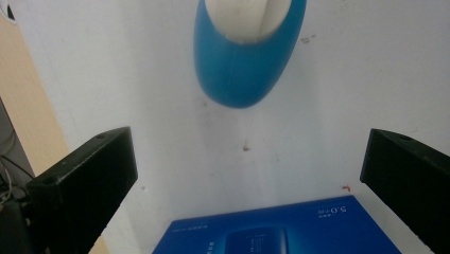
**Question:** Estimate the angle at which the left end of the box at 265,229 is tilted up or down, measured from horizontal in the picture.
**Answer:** down by 4 degrees

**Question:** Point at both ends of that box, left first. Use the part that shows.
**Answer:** 155,237 and 388,219

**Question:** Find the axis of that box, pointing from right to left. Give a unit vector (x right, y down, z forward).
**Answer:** (-0.96, 0.17, 0.21)

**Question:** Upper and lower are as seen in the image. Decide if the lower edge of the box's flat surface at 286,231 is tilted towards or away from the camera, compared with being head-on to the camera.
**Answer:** towards the camera

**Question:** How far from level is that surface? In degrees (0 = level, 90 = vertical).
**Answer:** 90 degrees

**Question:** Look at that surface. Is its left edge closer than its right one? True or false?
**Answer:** false

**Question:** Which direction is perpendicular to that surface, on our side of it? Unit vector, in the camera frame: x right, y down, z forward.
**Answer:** (-0.21, -0.96, -0.18)

